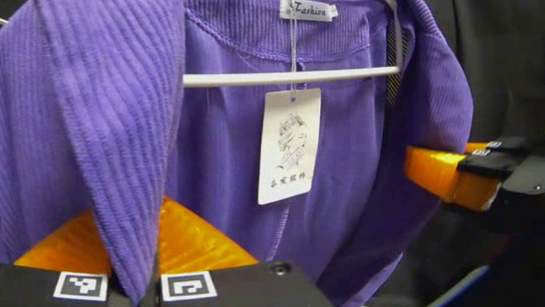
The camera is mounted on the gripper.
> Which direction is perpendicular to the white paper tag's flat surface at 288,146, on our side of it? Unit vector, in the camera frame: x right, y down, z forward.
x=0.51, y=0.27, z=-0.82
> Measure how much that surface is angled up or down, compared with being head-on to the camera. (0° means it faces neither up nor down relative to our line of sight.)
Down by 17 deg
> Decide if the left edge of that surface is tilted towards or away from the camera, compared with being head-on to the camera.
Towards
